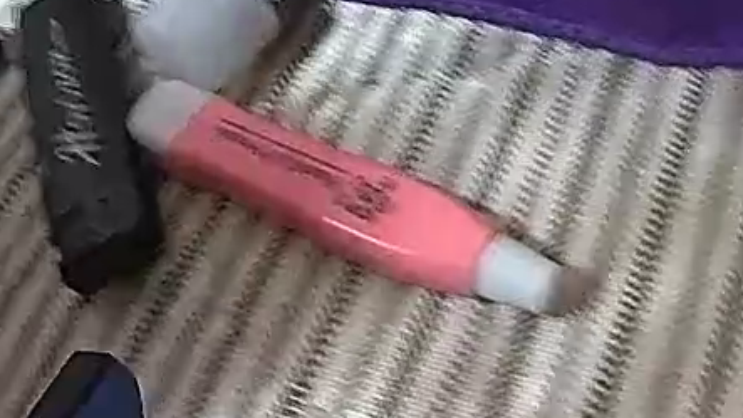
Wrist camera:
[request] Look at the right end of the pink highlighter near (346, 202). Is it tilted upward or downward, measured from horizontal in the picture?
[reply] Downward.
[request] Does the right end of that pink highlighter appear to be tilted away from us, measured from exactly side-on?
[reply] Nope.
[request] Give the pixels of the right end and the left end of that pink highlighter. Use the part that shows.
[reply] (561, 297) and (134, 103)
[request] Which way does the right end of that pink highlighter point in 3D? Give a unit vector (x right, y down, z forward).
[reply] [0.83, 0.37, -0.43]
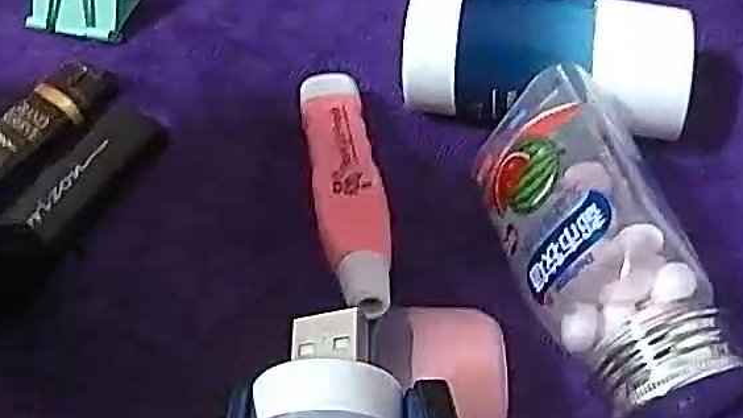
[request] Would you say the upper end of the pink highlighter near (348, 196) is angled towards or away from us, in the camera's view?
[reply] Away from us.
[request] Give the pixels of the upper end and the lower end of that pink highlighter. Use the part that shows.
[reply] (322, 74) and (373, 319)
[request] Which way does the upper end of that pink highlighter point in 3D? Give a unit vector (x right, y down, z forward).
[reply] [-0.15, -0.64, 0.75]
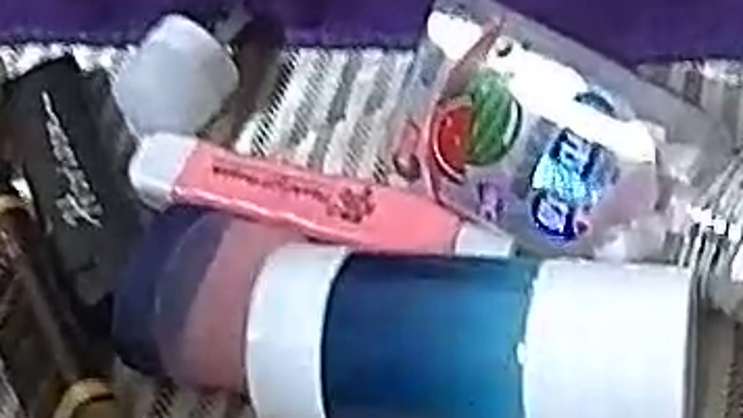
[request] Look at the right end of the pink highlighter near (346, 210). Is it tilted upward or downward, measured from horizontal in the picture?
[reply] Downward.
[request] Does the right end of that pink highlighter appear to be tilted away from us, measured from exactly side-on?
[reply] Nope.
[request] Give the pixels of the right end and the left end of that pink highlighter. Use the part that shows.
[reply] (559, 257) and (135, 159)
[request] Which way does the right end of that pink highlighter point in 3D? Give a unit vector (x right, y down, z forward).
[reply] [0.91, 0.20, -0.37]
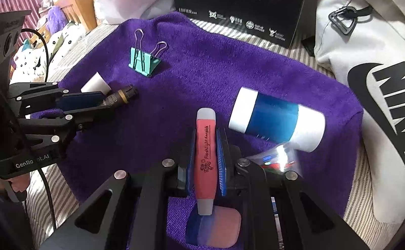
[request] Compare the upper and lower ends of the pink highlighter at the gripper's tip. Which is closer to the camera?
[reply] The lower end.
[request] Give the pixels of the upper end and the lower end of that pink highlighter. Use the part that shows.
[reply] (207, 107) and (204, 215)
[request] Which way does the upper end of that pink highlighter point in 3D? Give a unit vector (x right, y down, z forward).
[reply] [0.03, -0.85, 0.53]
